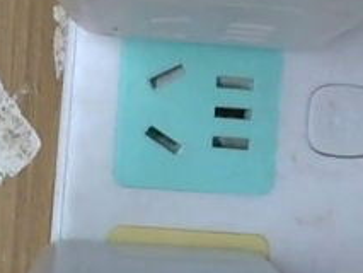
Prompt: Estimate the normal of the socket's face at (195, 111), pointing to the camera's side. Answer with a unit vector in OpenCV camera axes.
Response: [0.10, -0.02, -0.99]

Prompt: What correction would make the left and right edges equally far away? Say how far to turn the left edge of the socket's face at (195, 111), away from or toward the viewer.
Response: Turn it away from the viewer by 7°.

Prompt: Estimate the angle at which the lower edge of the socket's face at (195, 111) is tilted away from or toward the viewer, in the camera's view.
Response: Toward by 3°.

